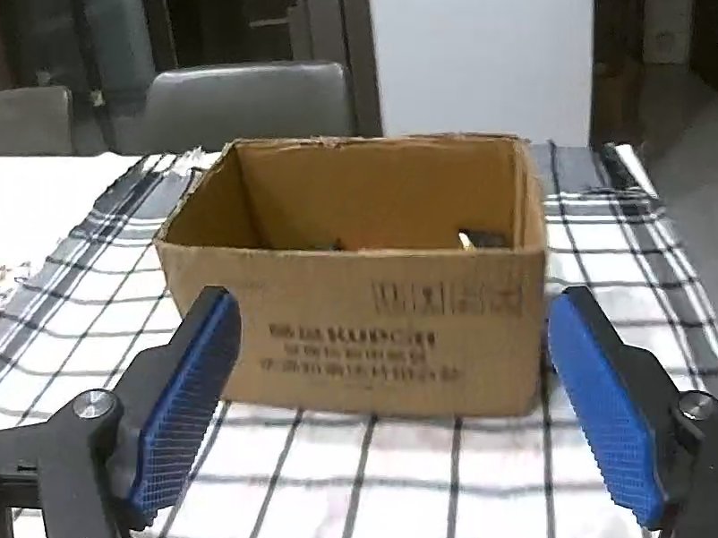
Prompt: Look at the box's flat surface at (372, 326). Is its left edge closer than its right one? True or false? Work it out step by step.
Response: Normal (right, down, forward): [-0.17, 0.64, -0.75]
Result: false

